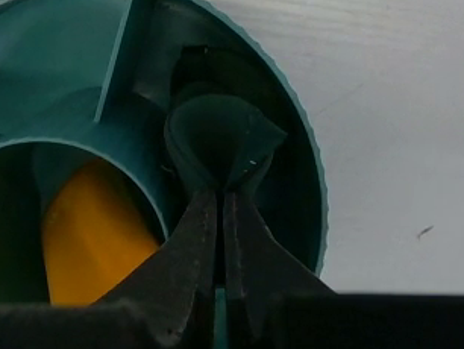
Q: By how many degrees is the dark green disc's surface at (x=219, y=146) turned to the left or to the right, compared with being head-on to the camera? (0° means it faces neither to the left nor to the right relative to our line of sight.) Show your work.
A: Normal (right, down, forward): x=0.11, y=-0.65, z=-0.76
Result: 7 deg to the right
